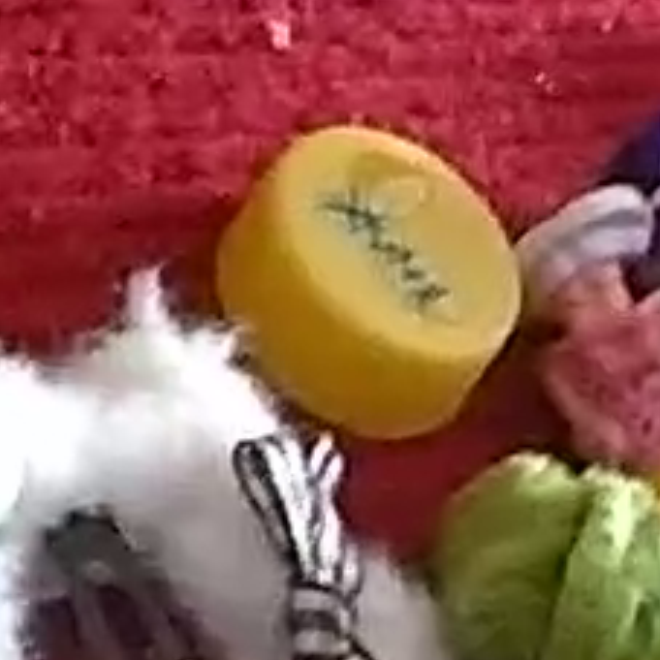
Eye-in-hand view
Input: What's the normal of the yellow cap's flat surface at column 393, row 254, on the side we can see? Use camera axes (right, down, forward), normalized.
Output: x=0.49, y=-0.57, z=-0.66
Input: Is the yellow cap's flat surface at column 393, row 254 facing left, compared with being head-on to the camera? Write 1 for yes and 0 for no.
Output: 0
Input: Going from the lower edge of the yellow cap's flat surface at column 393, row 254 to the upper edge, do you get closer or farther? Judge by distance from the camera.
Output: Farther
